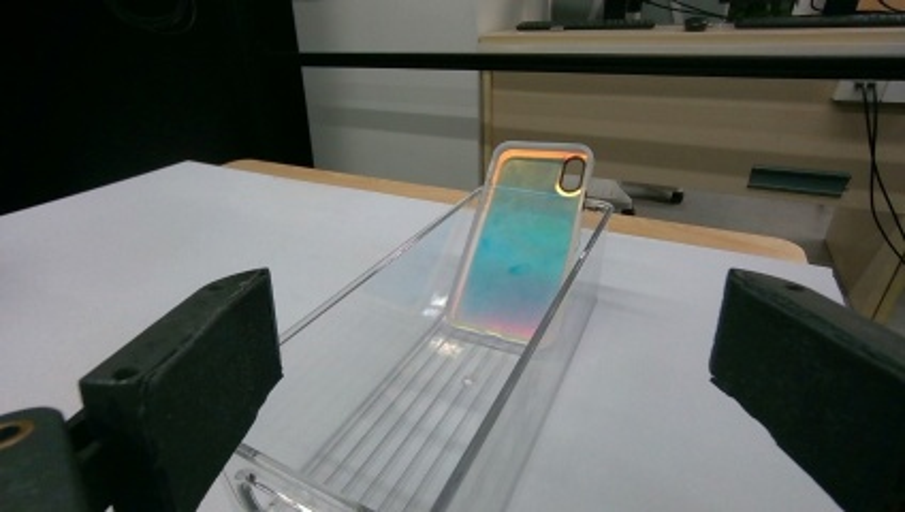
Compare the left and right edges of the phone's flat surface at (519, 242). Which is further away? left
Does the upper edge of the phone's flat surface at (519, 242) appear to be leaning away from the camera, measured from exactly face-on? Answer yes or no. yes
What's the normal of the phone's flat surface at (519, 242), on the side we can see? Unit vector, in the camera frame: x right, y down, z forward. [-0.30, -0.36, -0.88]
